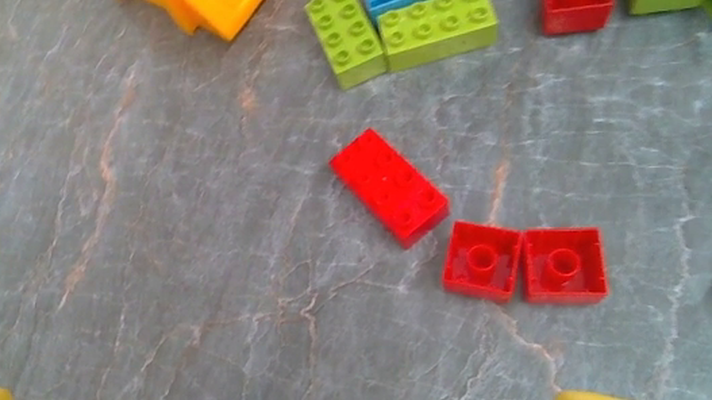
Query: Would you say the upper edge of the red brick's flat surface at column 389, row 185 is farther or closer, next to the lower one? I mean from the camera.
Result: farther
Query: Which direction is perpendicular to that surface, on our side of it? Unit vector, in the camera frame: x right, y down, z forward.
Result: (-0.21, -0.31, -0.93)
